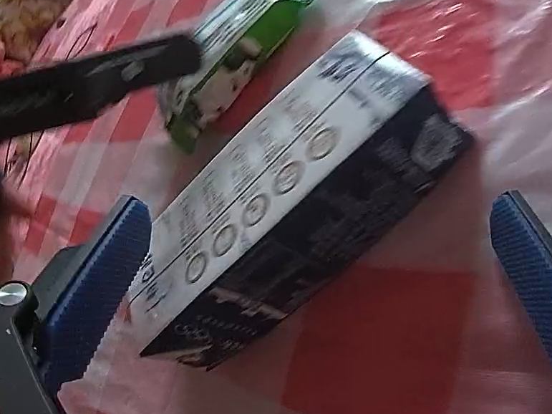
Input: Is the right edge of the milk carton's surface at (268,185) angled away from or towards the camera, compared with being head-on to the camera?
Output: Towards.
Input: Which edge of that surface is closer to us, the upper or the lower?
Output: Lower.
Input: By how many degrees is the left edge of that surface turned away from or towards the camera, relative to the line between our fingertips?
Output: 35° away.
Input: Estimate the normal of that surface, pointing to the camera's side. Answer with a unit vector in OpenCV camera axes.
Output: [-0.64, -0.39, -0.66]
